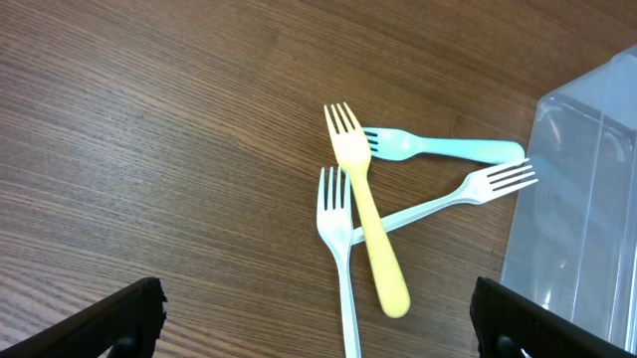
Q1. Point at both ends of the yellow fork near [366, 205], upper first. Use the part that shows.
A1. [337, 101] and [398, 317]

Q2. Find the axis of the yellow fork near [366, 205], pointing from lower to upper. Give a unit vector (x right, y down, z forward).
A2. x=-0.27, y=-0.96, z=0.04

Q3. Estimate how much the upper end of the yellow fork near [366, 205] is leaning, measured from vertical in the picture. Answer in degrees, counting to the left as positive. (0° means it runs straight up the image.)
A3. 16

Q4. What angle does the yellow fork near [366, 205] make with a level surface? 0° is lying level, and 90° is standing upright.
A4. 5 degrees

